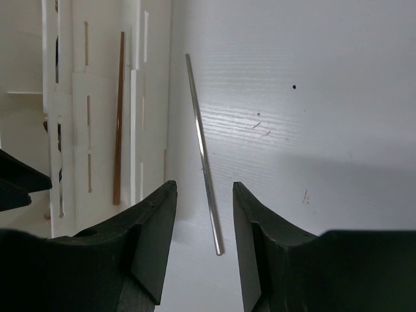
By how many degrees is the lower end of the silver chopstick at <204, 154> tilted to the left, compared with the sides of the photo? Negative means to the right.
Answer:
-9
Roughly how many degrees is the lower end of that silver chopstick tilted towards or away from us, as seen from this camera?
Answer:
3 deg away from us.
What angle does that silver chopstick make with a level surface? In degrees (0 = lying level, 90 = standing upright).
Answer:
0 deg.
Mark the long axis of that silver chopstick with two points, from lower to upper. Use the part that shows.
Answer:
<220, 255> and <187, 54>
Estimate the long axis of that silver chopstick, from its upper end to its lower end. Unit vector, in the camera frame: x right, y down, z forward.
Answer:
[0.16, 0.99, 0.05]
